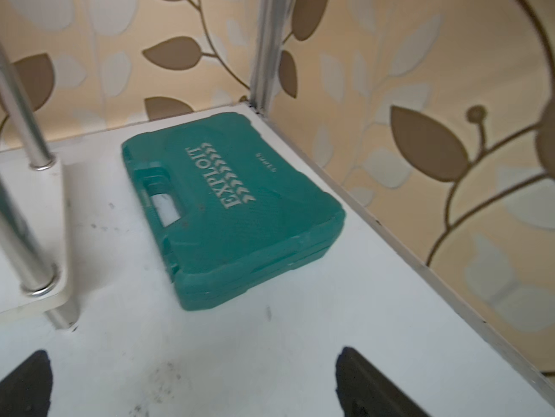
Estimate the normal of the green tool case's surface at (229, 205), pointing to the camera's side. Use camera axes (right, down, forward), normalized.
[0.18, -0.71, -0.69]

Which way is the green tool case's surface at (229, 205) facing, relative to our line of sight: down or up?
up

